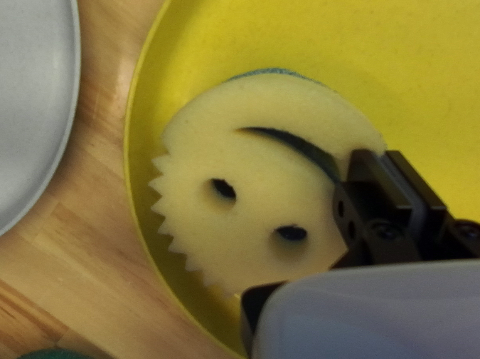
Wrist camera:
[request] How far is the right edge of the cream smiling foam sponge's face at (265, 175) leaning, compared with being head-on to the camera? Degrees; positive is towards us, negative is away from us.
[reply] 5
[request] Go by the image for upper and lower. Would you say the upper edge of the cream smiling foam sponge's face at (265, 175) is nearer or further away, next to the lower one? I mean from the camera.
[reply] Nearer.
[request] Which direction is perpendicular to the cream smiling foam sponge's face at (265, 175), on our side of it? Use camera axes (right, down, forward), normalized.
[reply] [-0.13, 0.43, -0.90]
